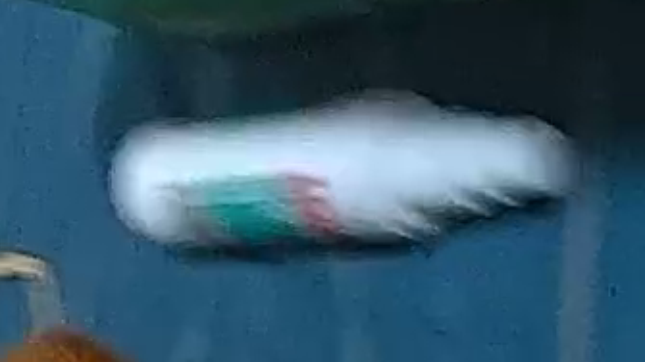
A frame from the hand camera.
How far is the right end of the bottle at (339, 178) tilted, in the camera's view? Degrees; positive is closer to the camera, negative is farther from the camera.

39

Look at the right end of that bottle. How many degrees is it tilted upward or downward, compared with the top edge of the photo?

Upward by 6°.

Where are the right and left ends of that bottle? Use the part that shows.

(572, 159) and (109, 203)

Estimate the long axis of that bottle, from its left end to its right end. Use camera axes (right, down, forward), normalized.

x=0.78, y=-0.06, z=-0.62

